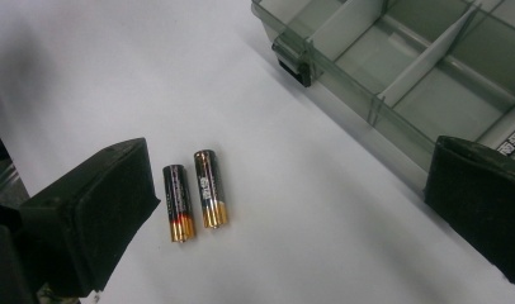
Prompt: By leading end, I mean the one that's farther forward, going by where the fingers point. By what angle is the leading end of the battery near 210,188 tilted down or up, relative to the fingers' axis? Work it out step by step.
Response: Ends: upper 203,150; lower 217,227
Axis, lower to upper (right, down, forward): (-0.22, -0.94, 0.25)
Fingers: (0.03, -0.31, 0.95)
Result: up by 58 deg

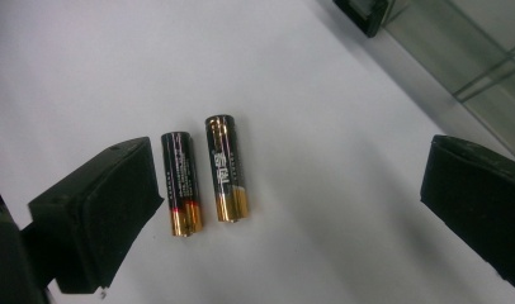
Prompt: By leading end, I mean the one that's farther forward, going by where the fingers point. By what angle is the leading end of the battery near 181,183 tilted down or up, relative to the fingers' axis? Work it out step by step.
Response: Ends: upper 175,132; lower 189,235
Axis, lower to upper (right, down, forward): (-0.16, -0.98, 0.11)
Fingers: (0.03, -0.31, 0.95)
Result: up by 66 deg

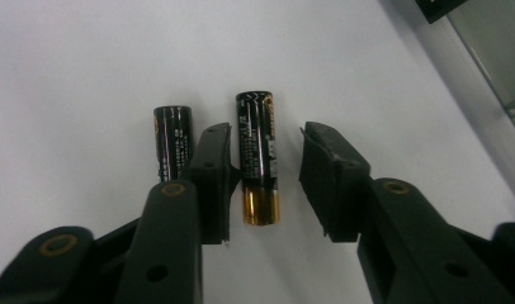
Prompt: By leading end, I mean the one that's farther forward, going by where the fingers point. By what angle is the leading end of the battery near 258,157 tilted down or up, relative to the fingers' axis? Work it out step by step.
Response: Ends: upper 254,91; lower 261,225
Axis, lower to upper (right, down, forward): (-0.05, -1.00, -0.04)
Fingers: (-0.04, -0.31, 0.95)
Result: up by 74 deg

